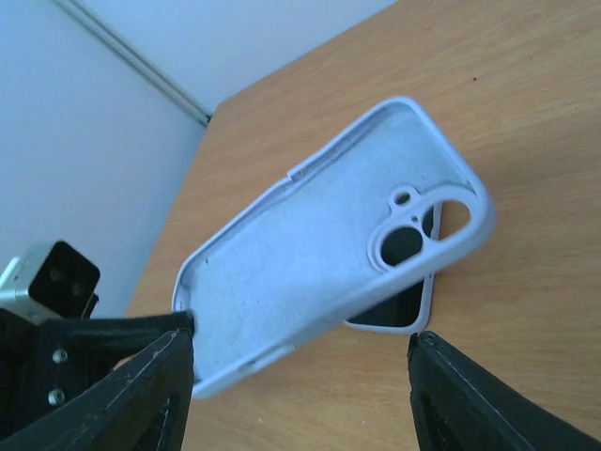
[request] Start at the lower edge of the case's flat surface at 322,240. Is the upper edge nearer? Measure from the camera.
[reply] no
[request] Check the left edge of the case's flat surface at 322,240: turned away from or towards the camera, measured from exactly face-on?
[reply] away
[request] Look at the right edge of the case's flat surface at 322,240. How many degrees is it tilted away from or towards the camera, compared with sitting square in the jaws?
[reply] towards by 39 degrees
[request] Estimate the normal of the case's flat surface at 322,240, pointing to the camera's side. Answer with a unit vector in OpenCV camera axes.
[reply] (-0.63, -0.37, -0.69)
